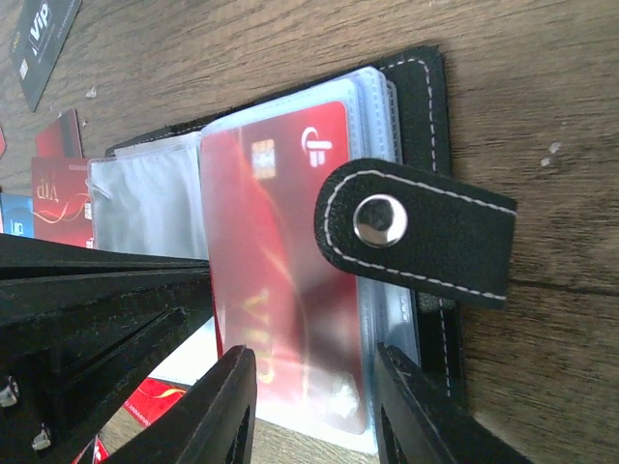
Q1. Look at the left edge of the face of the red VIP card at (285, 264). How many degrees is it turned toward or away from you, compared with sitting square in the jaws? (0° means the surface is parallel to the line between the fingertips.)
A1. 34 degrees away from me

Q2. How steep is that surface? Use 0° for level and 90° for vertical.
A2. 0 degrees

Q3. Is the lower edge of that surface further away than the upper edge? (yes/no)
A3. yes

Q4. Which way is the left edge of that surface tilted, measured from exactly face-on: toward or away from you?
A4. away from me

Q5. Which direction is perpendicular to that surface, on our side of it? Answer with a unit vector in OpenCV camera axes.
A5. (-0.57, 0.07, -0.82)

